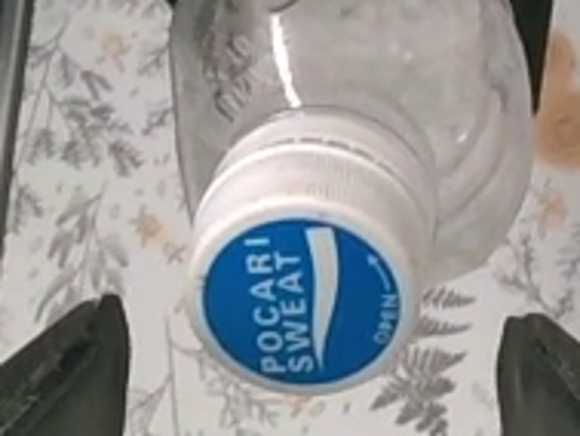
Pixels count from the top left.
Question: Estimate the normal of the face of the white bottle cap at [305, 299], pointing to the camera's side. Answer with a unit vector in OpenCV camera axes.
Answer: x=-0.08, y=0.42, z=-0.90

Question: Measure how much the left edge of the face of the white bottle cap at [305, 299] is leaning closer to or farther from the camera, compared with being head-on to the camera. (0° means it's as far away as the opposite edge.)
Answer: farther by 4 degrees

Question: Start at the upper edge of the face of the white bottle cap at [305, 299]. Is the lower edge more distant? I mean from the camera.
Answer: yes

